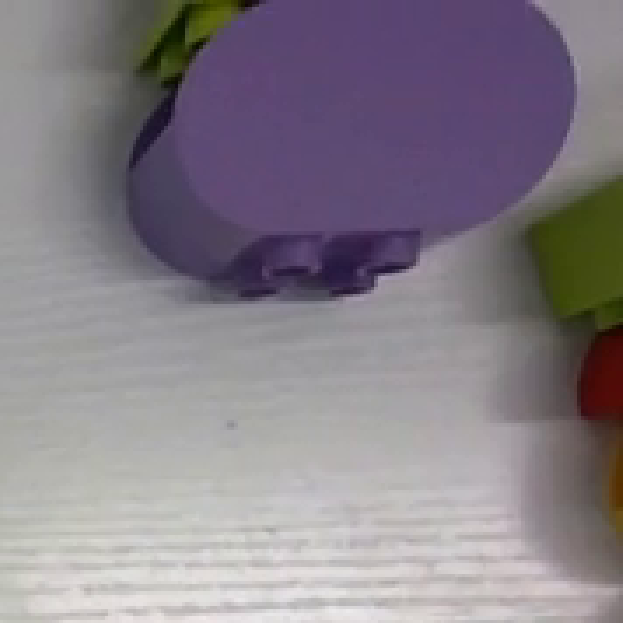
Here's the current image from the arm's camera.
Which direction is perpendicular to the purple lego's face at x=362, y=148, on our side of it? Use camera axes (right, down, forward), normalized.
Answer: x=0.31, y=-0.18, z=-0.93
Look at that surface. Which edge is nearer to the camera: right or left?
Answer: left
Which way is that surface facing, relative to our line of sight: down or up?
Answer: up
